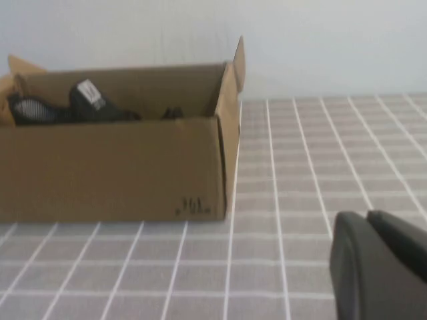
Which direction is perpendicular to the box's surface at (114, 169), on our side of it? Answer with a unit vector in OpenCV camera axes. x=-0.08, y=0.53, z=-0.85
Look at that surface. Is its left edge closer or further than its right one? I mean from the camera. further
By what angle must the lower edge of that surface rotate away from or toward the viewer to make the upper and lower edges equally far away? turn it toward the viewer by 35°
